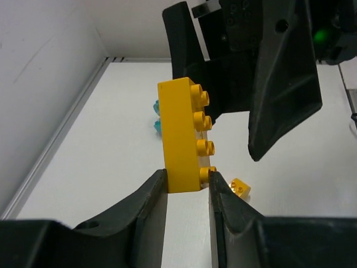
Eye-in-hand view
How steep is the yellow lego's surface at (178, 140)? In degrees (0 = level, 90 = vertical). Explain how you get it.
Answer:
Normal (right, down, forward): (-0.24, -0.07, -0.97)
Up: (-0.15, -0.66, -0.74)
Result: 37°
